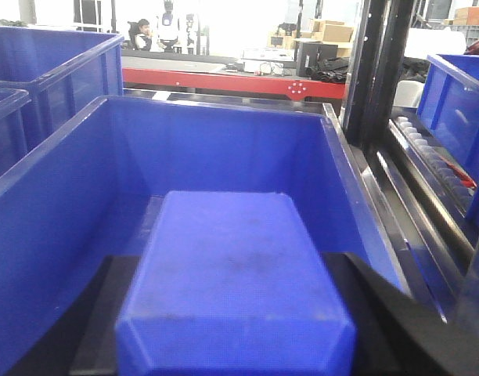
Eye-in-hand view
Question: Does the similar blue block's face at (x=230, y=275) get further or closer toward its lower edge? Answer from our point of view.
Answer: Closer.

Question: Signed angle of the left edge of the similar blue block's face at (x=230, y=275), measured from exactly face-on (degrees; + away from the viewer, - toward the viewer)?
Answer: -4

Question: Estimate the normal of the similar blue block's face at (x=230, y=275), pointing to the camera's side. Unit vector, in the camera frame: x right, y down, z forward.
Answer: (0.05, -0.91, -0.41)

